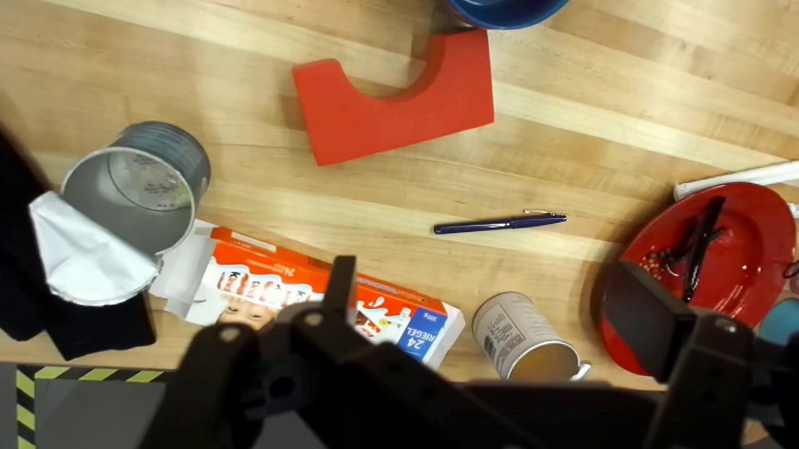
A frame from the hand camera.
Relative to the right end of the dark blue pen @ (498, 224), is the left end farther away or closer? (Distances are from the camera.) Closer.
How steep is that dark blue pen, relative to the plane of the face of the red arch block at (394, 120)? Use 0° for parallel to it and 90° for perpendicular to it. 2 deg.
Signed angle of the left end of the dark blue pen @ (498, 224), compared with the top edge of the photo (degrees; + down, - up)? 6
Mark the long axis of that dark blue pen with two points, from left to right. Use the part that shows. (433, 230) and (566, 217)
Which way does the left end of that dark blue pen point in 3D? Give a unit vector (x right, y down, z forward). [-0.96, 0.09, -0.25]
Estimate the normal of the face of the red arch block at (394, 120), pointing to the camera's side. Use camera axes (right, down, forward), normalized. [0.24, 0.36, -0.90]
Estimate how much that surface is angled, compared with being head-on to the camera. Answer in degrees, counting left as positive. -13
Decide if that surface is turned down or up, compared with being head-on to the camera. Down.
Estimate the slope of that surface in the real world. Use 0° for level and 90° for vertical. 2 deg.
